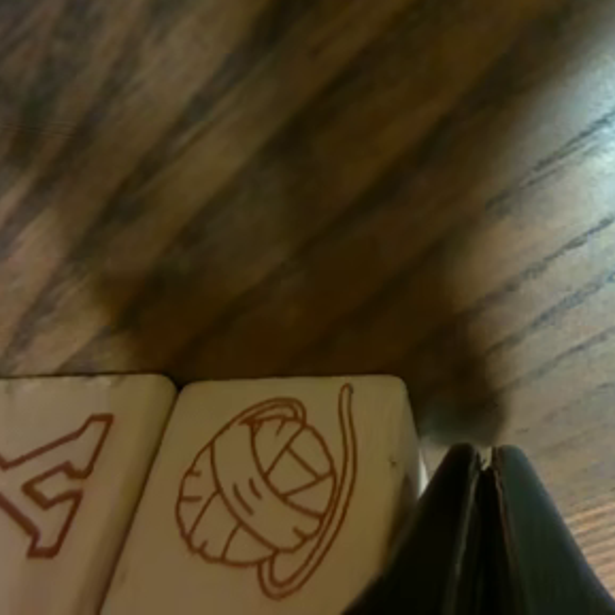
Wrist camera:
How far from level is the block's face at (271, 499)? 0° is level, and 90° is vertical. 86 degrees
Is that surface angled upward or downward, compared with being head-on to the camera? Up
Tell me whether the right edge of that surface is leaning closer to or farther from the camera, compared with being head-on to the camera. Closer
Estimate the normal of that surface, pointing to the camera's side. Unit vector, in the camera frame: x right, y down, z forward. x=-0.26, y=-0.59, z=-0.77
